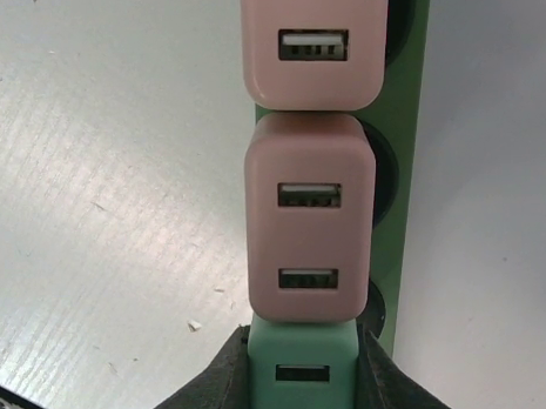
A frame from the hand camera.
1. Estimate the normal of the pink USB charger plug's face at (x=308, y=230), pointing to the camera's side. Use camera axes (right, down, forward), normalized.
x=-0.03, y=0.29, z=-0.96
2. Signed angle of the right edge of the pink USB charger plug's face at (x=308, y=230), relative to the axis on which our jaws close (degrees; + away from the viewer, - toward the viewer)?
2
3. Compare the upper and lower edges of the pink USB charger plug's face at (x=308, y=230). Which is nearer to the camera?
upper
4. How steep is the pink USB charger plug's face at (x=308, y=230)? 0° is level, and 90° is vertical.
1°
